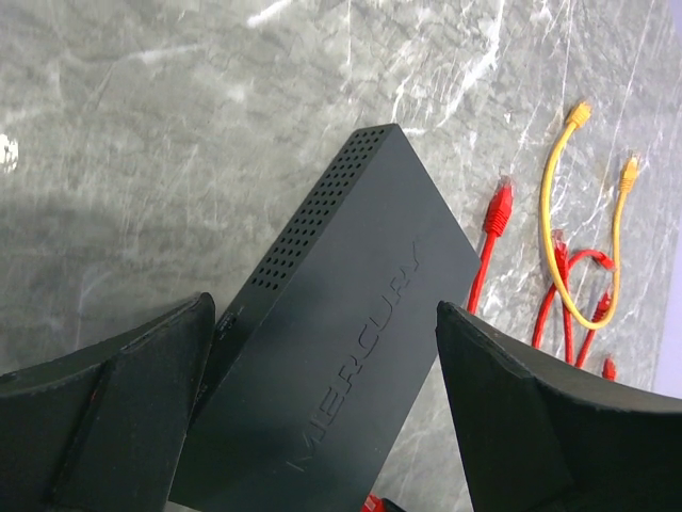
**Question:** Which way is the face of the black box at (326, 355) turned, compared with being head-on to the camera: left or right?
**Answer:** Right

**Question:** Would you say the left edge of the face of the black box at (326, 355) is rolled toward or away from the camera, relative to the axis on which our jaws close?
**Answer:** Toward

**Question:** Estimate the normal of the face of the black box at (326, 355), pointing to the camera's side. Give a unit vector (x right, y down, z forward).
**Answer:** x=0.65, y=0.07, z=-0.76

